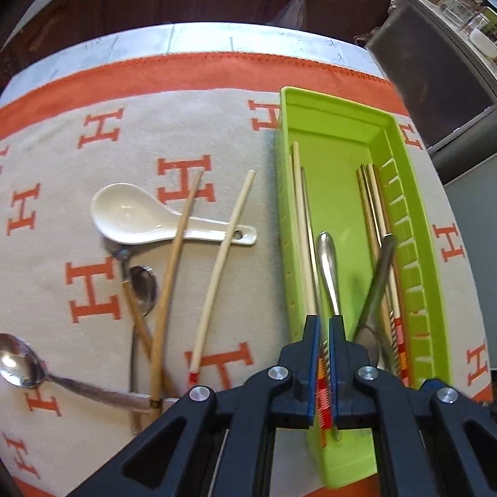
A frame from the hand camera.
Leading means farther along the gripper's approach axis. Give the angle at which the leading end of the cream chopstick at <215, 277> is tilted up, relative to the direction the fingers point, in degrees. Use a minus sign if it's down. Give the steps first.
Ends: upper <253, 170>; lower <191, 386>
Axis, lower to upper (right, down, forward): (0.28, -0.91, 0.30)
Fingers: (0.28, -0.25, 0.93)
Result: 54

